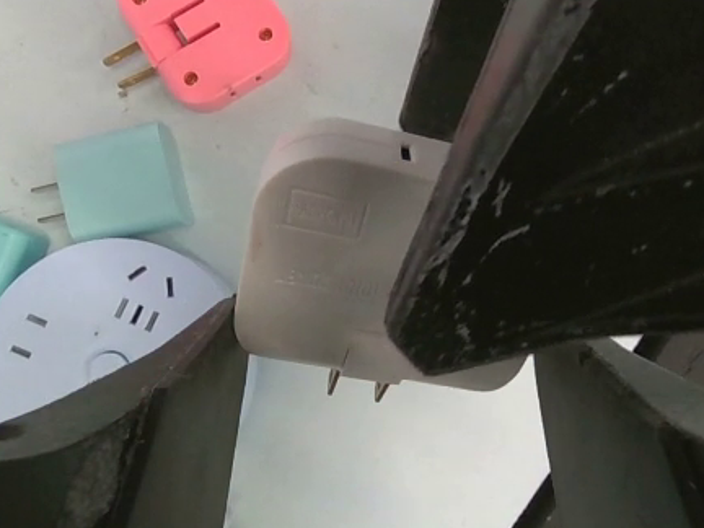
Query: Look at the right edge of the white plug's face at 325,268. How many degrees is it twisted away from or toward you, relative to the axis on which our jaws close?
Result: Away from me by 2 degrees
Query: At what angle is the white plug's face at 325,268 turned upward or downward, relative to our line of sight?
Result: Downward by 38 degrees
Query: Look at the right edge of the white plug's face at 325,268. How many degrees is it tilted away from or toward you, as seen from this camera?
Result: Toward me by 5 degrees
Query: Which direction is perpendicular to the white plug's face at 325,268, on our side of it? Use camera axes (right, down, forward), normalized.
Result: x=-0.03, y=0.61, z=-0.79
